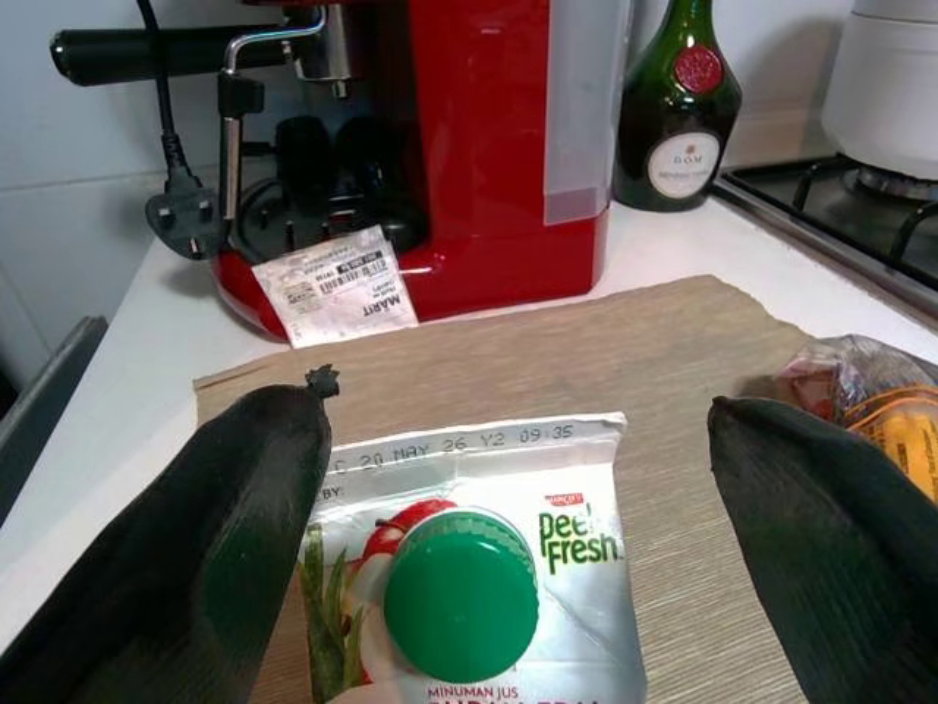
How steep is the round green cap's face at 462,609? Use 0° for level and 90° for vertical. 47 deg
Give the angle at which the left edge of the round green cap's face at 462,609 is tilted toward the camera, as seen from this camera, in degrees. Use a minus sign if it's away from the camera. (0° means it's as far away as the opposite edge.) 1
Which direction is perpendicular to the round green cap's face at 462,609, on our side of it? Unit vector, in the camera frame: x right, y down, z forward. [0.03, -0.15, -0.99]
